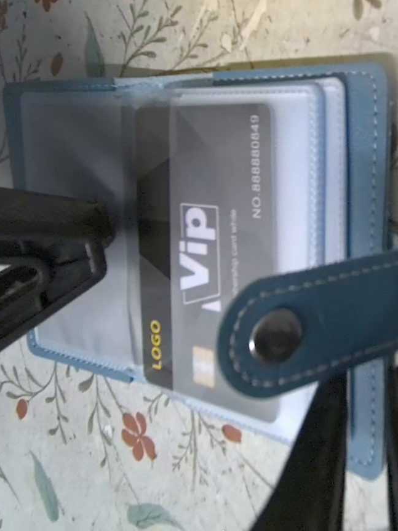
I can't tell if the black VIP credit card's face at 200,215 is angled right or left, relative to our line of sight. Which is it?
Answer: left
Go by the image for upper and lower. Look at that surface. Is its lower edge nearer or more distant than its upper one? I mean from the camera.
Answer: more distant
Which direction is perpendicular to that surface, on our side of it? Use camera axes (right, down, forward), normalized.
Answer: x=-0.75, y=0.18, z=-0.64
